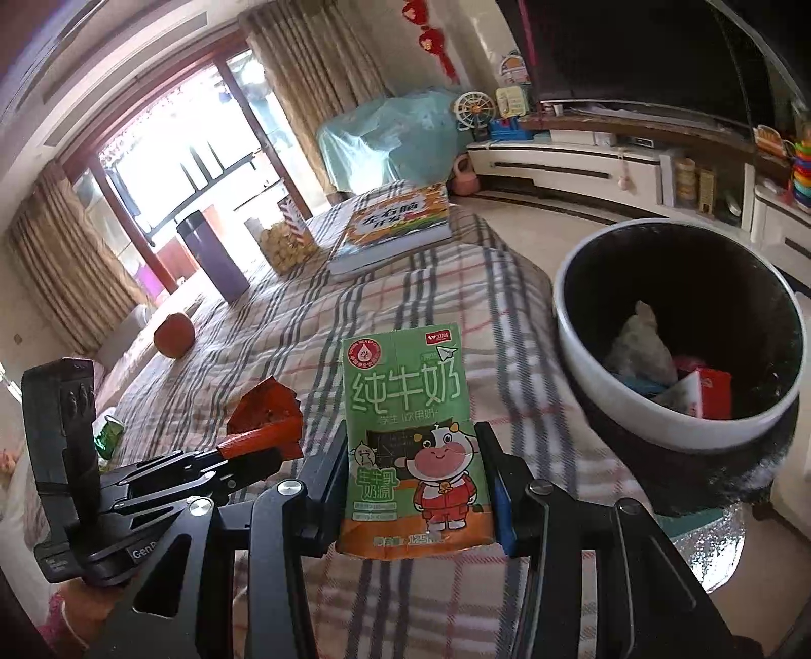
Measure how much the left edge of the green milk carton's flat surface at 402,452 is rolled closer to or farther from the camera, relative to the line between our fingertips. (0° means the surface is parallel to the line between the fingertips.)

farther by 9°

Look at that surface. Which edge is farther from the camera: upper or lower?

upper

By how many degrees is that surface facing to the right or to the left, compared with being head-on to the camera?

left by 11°

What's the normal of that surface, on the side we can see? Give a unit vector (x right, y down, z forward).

(-0.17, -0.61, -0.78)

